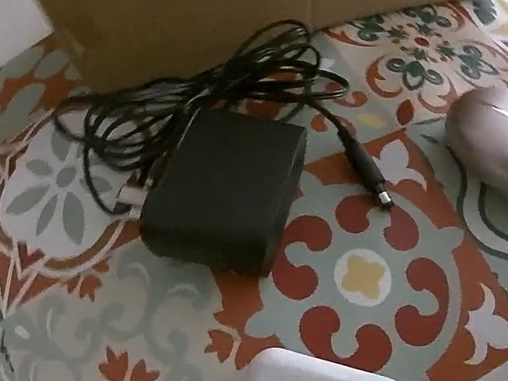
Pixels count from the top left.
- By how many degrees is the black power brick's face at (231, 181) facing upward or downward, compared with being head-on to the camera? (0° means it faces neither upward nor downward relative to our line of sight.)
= 30 degrees up
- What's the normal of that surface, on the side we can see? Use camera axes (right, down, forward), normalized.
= x=0.04, y=-0.47, z=-0.88
